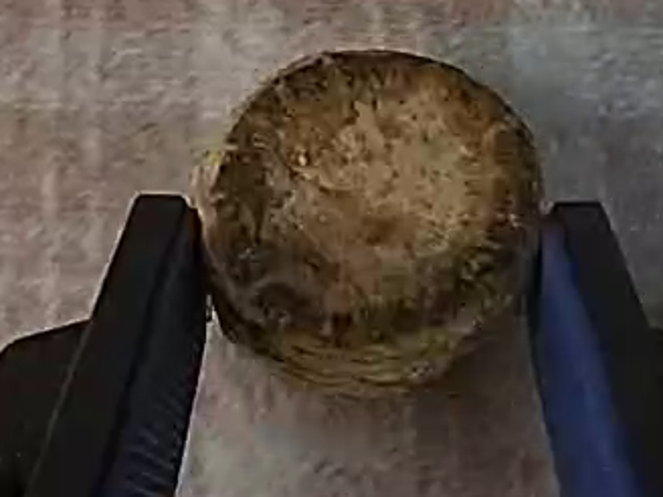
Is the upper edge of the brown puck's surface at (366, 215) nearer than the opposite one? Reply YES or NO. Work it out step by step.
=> Normal (right, down, forward): [0.04, -0.26, -0.97]
Result: NO
